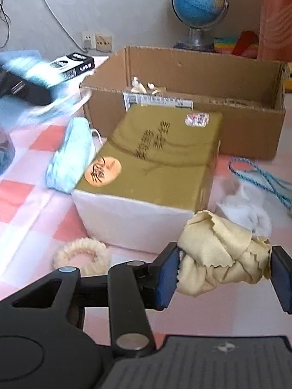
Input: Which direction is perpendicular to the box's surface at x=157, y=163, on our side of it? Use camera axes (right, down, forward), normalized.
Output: (-0.09, -0.69, -0.72)
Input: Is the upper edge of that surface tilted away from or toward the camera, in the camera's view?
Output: away
